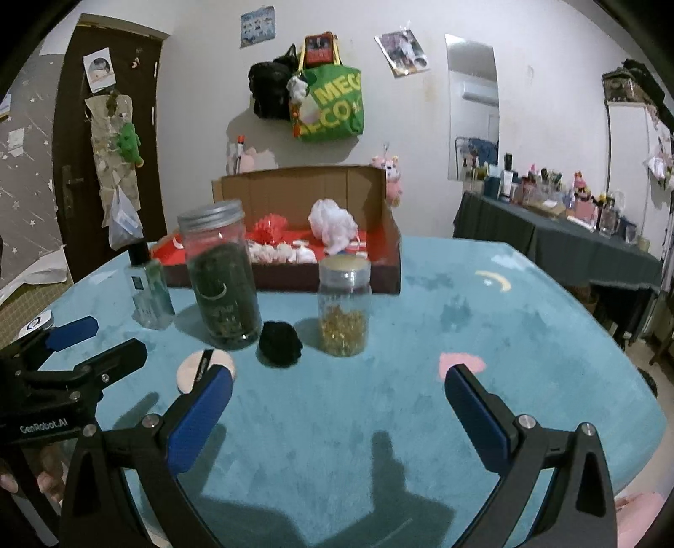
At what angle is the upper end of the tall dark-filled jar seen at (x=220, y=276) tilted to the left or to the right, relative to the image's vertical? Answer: 13° left.
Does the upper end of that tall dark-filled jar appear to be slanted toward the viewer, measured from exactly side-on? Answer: Yes.
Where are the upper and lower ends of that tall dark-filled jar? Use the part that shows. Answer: (x=207, y=204) and (x=240, y=347)
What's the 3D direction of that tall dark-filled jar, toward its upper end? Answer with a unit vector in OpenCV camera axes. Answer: [-0.04, -0.91, -0.40]
